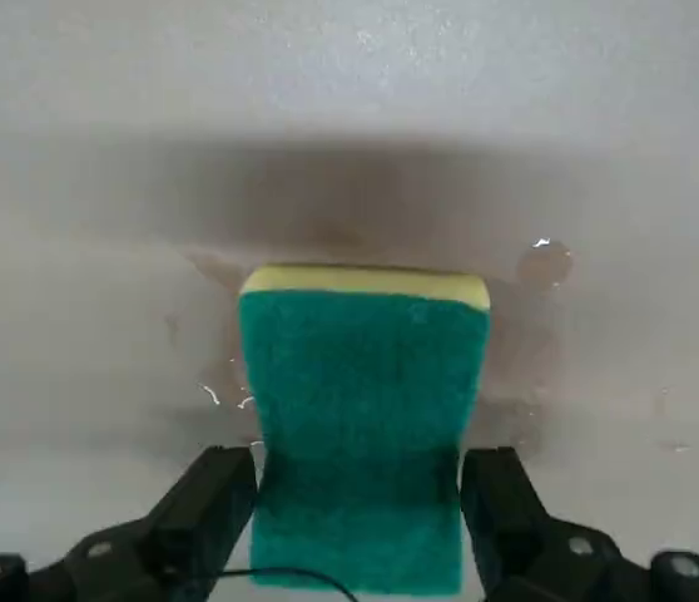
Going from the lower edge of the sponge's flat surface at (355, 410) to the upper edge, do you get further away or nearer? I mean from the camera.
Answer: Nearer.
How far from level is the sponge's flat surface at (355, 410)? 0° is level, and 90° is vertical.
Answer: 3 degrees.
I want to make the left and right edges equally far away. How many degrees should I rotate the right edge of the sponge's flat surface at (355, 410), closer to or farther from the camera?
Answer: Turn it 7 degrees farther from the camera.
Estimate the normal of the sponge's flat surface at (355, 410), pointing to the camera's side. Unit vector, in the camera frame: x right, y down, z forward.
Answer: [-0.11, 0.37, -0.92]
